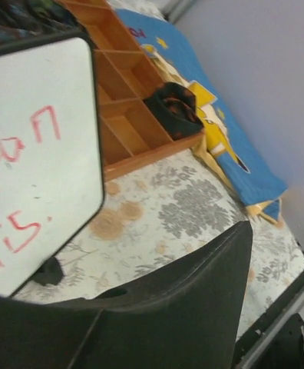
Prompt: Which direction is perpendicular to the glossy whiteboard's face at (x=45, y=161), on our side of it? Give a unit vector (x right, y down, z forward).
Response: x=0.90, y=0.28, z=-0.34

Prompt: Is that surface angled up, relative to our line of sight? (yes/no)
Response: No

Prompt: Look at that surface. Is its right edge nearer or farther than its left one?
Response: Farther

